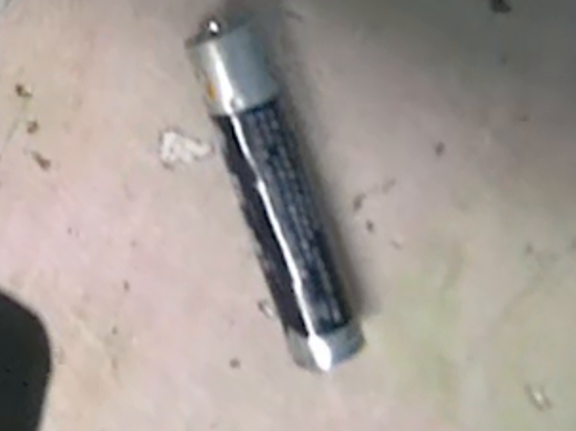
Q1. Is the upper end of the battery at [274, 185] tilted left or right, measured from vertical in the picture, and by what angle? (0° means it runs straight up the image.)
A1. Left by 18°

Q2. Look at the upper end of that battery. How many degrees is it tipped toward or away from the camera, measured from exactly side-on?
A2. Toward the camera by 15°

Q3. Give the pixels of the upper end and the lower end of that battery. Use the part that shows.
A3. [218, 15] and [335, 368]

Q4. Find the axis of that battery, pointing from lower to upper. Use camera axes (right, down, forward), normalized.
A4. (-0.30, -0.92, -0.27)

